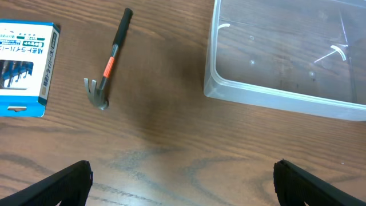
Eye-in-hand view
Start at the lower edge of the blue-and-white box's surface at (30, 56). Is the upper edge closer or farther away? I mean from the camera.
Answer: farther away
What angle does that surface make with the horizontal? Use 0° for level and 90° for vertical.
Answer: 2°
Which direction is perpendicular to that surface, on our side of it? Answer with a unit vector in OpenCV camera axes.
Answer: [0.14, -0.25, -0.96]
